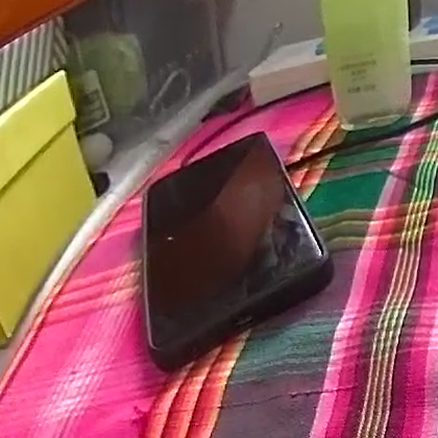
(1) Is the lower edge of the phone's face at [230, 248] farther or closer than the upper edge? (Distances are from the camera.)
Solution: closer
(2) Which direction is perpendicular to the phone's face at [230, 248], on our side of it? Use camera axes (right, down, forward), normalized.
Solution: x=-0.37, y=-0.83, z=-0.42
